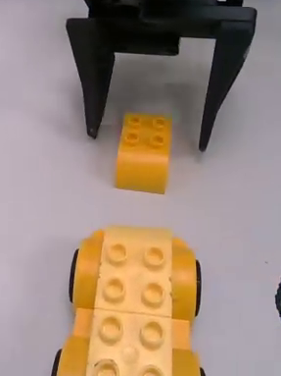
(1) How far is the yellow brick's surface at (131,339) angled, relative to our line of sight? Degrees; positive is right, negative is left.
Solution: 1
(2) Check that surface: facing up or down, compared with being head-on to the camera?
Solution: up
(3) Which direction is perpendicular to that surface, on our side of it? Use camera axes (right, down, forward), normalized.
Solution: (0.02, -0.60, -0.80)
